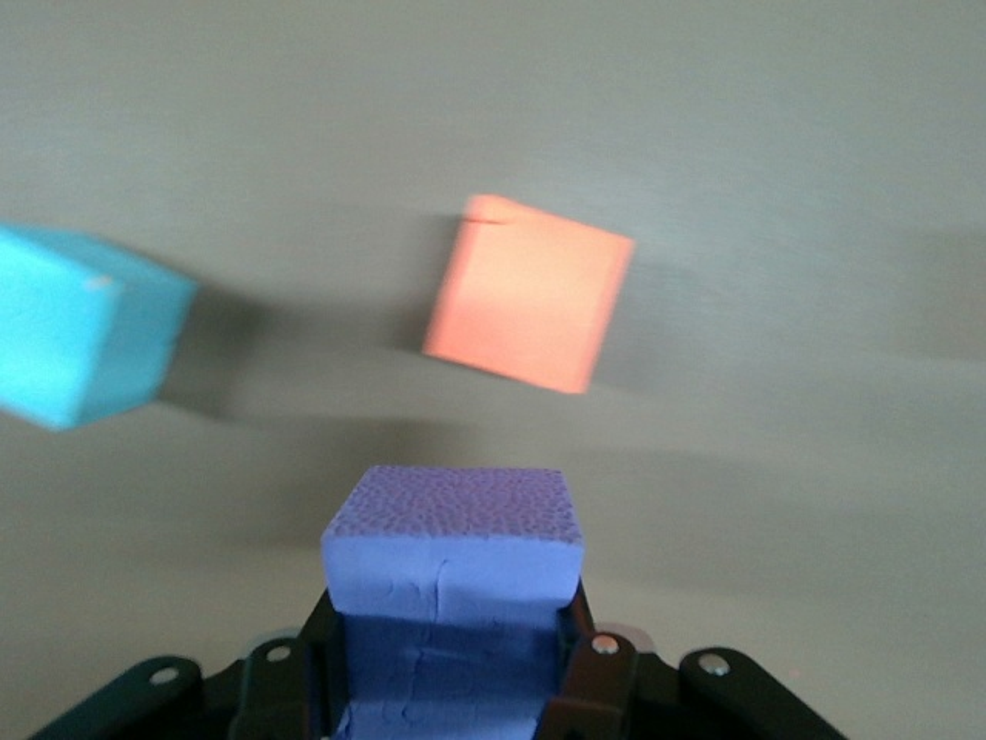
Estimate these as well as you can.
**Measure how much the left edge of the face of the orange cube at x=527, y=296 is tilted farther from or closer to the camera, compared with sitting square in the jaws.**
closer to the camera by 1°

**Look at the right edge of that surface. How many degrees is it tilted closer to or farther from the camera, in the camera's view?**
farther from the camera by 4°

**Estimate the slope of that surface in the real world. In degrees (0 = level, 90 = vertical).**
1°

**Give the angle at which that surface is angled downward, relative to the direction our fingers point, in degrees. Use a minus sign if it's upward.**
2

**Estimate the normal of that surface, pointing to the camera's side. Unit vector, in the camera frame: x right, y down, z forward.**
x=0.02, y=0.15, z=-0.99

